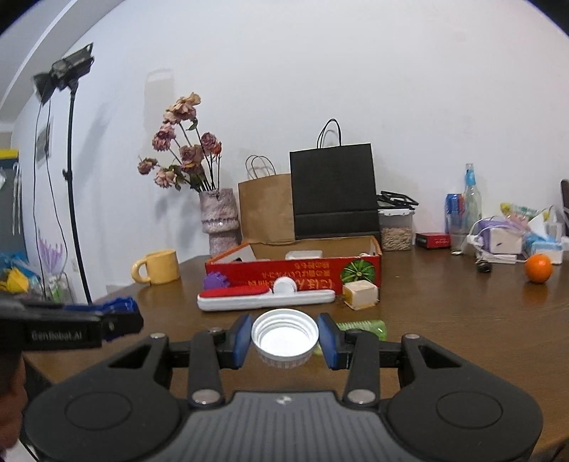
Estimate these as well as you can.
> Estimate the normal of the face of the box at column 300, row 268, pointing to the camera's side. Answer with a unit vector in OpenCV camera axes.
(-0.24, 0.15, -0.96)
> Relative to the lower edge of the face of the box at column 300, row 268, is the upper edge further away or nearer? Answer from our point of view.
Nearer
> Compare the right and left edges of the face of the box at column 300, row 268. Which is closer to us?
The right edge
